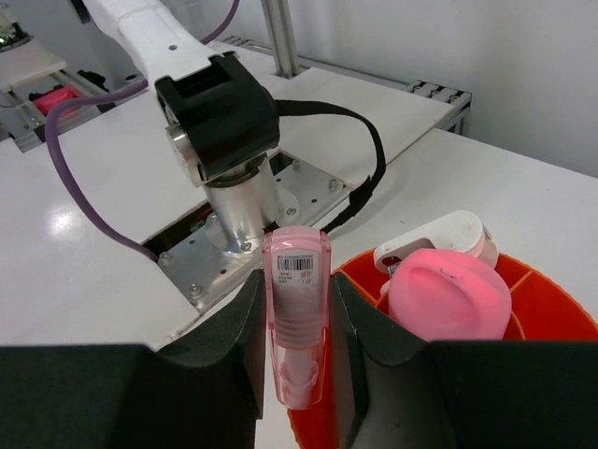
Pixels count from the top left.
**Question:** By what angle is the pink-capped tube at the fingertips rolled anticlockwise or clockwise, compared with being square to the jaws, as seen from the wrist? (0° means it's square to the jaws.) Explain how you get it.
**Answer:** Ends: upper [297, 226]; lower [298, 409]
Axis, lower to upper (right, down, forward): x=0.00, y=-0.93, z=-0.37
Fingers: x=0.00, y=-0.75, z=0.67
Result: 0°

